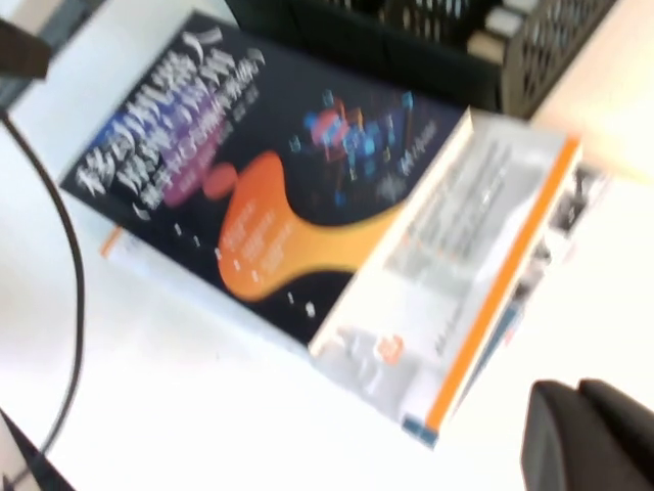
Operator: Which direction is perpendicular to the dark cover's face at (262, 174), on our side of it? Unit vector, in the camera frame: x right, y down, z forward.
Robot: [-0.29, -0.38, -0.88]
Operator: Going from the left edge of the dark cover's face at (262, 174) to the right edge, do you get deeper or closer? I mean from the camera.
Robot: Closer
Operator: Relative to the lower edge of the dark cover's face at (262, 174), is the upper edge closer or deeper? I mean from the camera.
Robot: Deeper
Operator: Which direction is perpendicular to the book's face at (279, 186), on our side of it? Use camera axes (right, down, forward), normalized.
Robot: [-0.29, -0.38, -0.88]
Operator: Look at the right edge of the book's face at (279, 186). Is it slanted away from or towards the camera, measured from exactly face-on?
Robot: Towards
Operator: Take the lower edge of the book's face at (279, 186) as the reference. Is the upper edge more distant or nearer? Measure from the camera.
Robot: More distant
